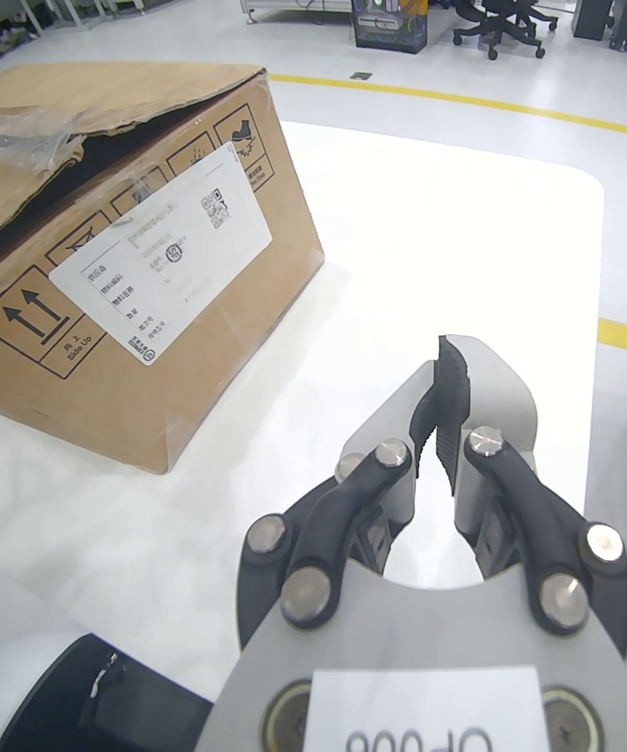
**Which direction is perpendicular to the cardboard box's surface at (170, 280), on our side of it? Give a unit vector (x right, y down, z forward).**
(0.82, 0.32, -0.47)

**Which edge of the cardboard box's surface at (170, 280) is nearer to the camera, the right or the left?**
left

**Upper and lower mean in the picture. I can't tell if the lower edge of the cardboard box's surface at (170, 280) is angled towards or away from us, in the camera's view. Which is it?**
away

